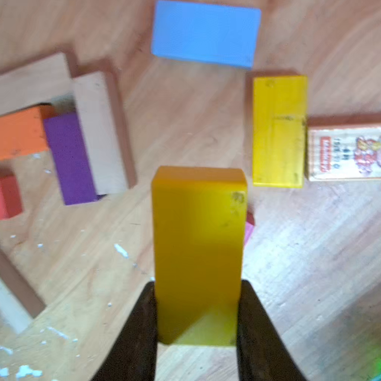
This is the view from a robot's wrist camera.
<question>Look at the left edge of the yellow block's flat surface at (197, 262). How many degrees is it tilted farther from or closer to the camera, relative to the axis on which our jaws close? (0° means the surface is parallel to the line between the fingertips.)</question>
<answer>3° farther.</answer>
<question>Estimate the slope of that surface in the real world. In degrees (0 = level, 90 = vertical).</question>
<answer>10°.</answer>
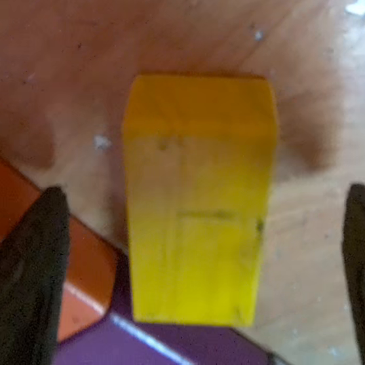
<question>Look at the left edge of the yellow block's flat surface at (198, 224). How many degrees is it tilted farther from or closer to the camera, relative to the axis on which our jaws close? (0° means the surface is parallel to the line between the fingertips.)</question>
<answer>2° farther.</answer>
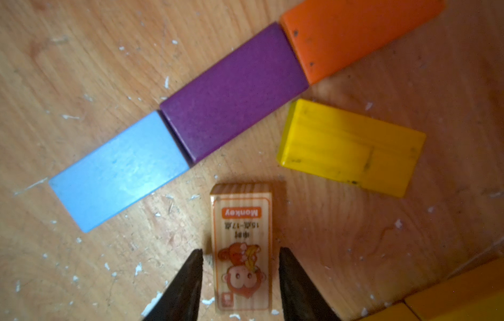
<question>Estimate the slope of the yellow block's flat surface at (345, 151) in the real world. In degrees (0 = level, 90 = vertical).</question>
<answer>1°.</answer>
